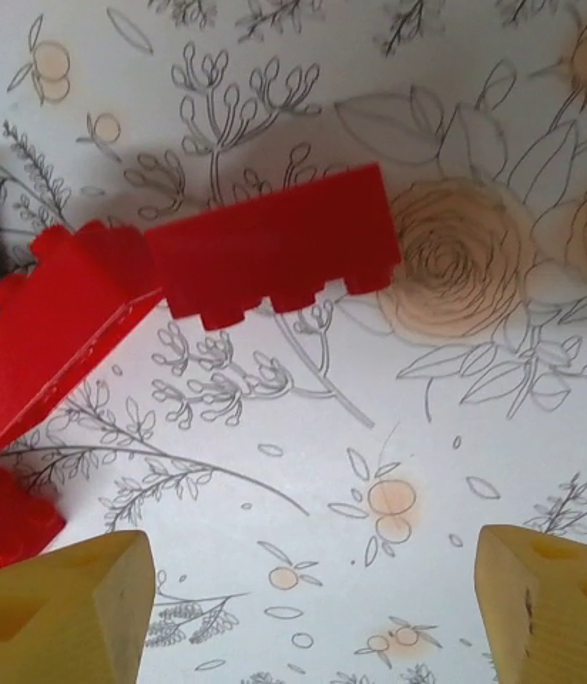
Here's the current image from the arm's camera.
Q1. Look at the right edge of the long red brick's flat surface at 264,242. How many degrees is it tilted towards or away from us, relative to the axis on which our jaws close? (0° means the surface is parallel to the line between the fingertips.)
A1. 7 degrees towards

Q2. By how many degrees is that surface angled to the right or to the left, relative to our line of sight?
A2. 11 degrees left

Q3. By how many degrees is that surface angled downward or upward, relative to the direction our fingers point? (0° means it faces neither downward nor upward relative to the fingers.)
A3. 8 degrees up

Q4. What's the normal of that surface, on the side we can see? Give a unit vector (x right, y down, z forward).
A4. x=-0.15, y=0.29, z=-0.94

